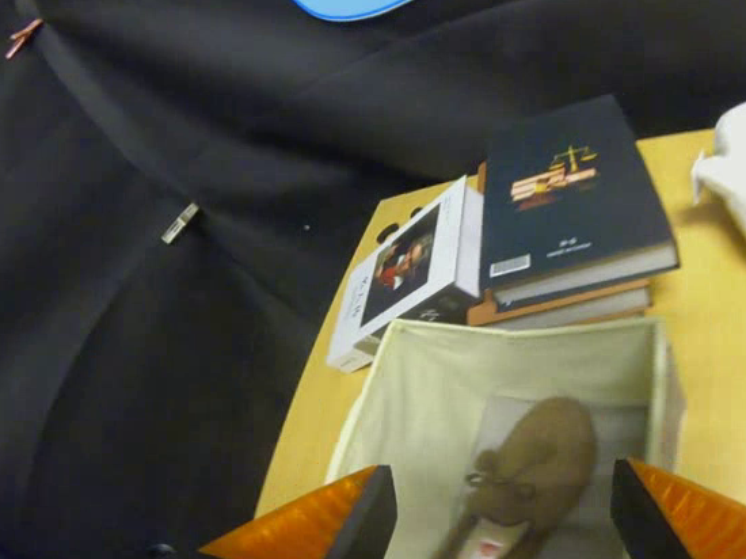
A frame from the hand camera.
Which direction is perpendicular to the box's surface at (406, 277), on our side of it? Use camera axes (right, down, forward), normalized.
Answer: x=-0.84, y=-0.45, z=-0.31
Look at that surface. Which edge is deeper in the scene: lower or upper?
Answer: Upper.
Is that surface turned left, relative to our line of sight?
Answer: Yes.
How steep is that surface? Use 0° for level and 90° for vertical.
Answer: 18 degrees.
